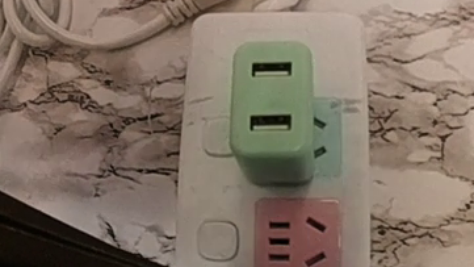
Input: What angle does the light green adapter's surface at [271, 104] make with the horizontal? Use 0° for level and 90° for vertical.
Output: 1 degree
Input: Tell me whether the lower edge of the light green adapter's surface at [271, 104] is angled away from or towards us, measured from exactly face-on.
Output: towards
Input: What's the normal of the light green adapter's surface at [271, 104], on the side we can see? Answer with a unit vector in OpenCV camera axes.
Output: x=-0.16, y=-0.29, z=-0.94
